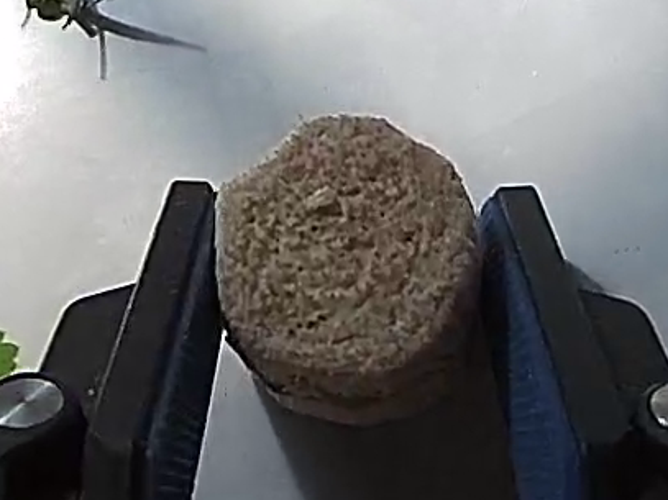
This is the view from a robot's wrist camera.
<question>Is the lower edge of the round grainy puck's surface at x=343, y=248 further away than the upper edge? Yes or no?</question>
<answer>no</answer>
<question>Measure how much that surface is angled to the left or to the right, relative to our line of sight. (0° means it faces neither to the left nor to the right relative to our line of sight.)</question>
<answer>to the left by 7 deg</answer>
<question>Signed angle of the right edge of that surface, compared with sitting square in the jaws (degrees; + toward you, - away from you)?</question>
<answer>7</answer>
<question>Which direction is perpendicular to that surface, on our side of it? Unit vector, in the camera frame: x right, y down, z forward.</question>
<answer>x=-0.12, y=-0.26, z=-0.96</answer>
